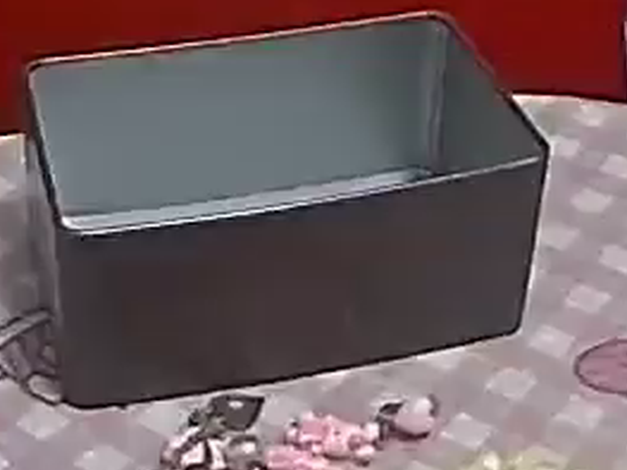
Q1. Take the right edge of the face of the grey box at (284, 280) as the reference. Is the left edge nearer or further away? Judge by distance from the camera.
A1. Nearer.

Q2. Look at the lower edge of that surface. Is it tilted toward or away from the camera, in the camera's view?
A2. Away.

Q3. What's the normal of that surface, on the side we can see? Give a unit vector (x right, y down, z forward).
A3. (0.29, 0.59, -0.76)

